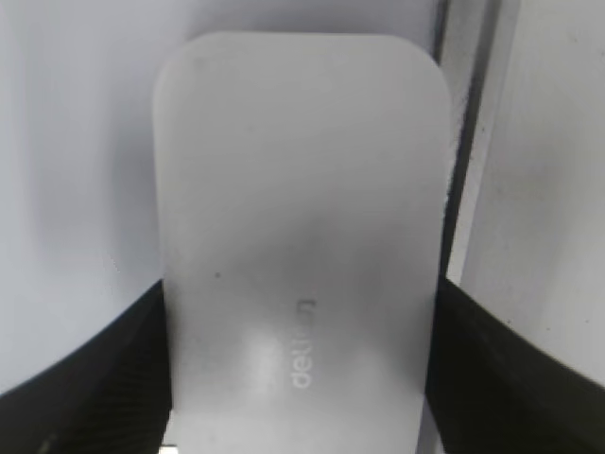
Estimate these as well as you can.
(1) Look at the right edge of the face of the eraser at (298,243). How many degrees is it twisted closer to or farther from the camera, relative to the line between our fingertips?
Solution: farther by 2°
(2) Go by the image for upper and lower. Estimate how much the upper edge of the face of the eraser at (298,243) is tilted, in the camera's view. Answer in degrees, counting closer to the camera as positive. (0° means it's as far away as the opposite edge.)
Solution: 15
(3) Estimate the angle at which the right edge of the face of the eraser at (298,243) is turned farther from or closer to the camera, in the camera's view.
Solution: farther by 3°
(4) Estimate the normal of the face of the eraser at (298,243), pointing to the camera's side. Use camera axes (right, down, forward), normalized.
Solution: (0.06, 0.22, -0.97)
